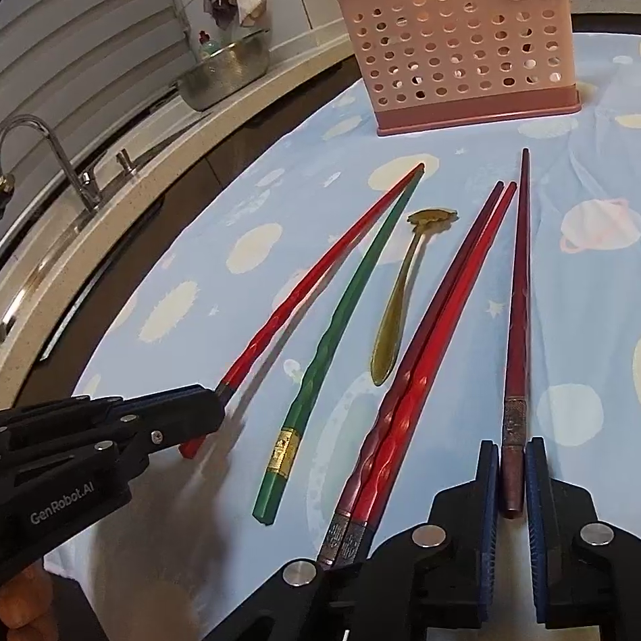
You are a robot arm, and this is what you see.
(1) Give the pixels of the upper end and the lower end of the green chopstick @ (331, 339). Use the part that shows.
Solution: (424, 164) and (262, 523)
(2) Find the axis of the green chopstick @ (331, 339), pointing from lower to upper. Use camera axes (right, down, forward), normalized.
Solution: x=0.38, y=-0.75, z=0.54
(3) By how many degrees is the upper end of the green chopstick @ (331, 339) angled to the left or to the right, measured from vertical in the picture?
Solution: 24 deg right
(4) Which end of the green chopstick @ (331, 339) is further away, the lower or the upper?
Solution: Upper
